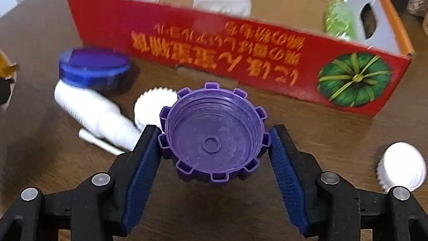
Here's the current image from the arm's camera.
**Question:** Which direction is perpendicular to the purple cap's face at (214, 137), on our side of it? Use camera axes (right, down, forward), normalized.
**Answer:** x=-0.02, y=-0.44, z=-0.90

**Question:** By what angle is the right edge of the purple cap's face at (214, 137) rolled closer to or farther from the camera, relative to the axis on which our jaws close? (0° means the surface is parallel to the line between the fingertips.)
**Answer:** closer to the camera by 1 degree

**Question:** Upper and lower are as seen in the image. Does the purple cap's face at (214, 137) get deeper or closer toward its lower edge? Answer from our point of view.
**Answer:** closer

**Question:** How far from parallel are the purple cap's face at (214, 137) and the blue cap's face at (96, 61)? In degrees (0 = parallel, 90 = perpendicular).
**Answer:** 33 degrees

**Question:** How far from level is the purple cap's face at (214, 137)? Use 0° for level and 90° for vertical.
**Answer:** 10 degrees

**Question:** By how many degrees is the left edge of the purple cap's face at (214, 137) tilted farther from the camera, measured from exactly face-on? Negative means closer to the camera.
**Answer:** 1

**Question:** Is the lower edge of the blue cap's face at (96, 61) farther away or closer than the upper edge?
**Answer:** closer

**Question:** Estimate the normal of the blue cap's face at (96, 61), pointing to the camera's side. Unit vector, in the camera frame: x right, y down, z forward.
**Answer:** x=0.16, y=-0.84, z=-0.52

